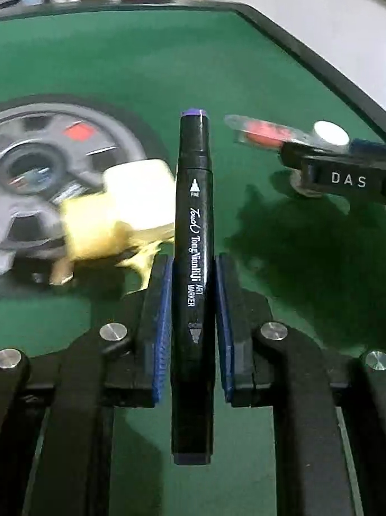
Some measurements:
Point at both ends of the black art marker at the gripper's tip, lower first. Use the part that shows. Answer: (x=191, y=465) and (x=194, y=109)
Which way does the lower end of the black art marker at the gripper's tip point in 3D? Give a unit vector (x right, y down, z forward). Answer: (-0.01, 0.96, -0.29)
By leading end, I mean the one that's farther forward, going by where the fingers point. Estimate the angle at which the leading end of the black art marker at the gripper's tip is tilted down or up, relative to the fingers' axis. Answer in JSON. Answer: {"direction": "up", "degrees": 45}
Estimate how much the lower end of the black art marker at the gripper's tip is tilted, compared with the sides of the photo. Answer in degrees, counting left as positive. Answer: 0
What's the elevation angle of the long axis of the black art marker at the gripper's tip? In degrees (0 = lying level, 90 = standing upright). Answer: 15 deg
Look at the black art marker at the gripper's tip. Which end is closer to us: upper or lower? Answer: lower
